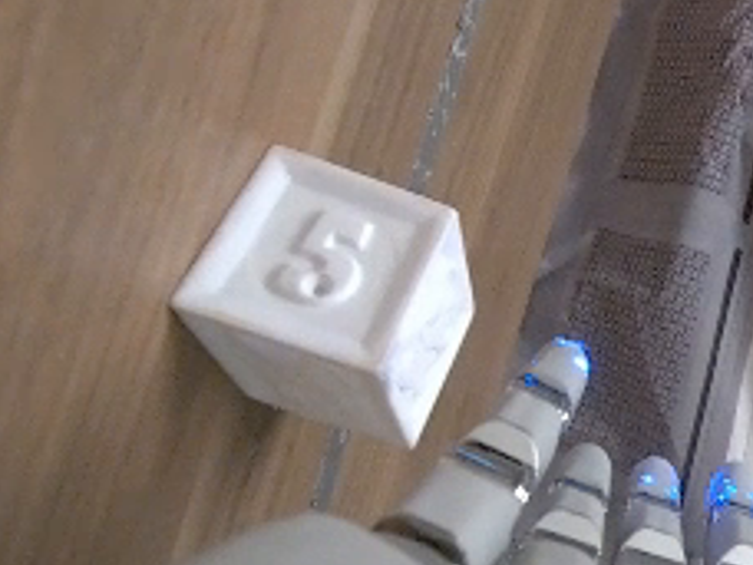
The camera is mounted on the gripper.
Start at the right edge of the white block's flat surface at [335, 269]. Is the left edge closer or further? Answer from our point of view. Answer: Further.
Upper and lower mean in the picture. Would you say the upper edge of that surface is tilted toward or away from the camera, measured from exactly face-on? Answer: Away from the camera.
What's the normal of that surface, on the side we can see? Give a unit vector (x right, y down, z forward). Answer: (-0.22, -0.54, -0.81)
